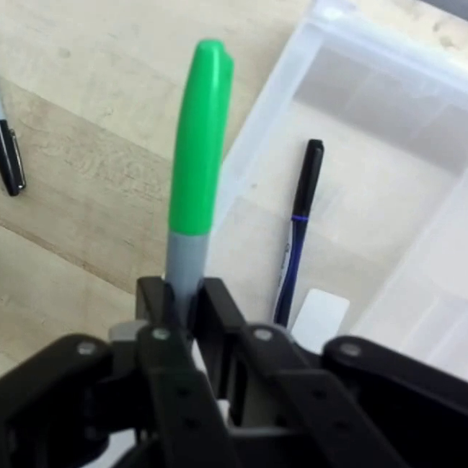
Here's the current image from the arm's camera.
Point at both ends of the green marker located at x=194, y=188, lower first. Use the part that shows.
x=178, y=323 and x=213, y=40
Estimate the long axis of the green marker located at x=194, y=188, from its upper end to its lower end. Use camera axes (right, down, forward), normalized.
x=-0.14, y=0.94, z=0.30
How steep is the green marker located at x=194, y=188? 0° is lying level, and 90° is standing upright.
6°.
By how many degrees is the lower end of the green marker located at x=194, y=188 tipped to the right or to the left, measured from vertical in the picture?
To the left by 7°.
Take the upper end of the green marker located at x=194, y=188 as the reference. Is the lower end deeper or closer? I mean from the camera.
Deeper.
